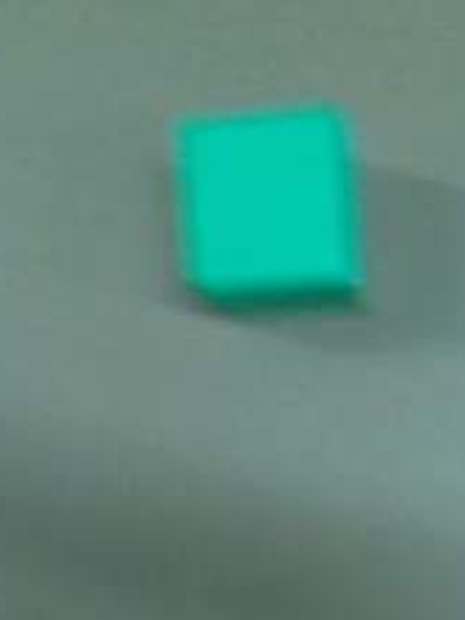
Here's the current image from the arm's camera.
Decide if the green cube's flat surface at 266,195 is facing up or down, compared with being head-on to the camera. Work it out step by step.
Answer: Normal (right, down, forward): x=-0.20, y=-0.14, z=-0.97
Result: up
